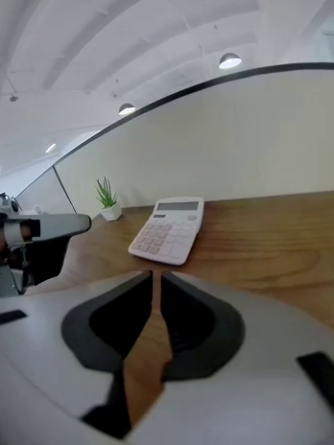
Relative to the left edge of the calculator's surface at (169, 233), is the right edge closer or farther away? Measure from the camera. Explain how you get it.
Normal (right, down, forward): (-0.37, -0.64, -0.67)
Result: Closer
